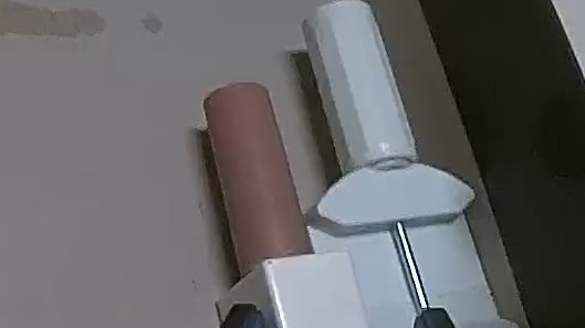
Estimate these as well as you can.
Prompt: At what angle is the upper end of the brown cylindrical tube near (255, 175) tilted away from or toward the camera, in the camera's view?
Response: away by 19°

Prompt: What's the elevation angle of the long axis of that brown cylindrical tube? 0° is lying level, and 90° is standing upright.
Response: 1°

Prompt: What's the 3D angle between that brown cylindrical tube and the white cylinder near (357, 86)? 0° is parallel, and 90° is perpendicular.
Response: 2°

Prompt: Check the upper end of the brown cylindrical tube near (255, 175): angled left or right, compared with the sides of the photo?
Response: left

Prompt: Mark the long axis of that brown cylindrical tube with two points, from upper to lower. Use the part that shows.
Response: (233, 83) and (277, 266)

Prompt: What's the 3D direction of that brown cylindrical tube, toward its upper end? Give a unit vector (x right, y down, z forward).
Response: x=-0.24, y=-0.91, z=0.33

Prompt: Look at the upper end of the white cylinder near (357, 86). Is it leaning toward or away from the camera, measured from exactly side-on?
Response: away

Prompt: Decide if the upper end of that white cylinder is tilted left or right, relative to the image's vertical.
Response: left

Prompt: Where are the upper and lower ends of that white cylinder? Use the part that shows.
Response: (334, 1) and (380, 171)

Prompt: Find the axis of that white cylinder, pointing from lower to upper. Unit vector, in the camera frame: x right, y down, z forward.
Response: x=-0.21, y=-0.91, z=0.35

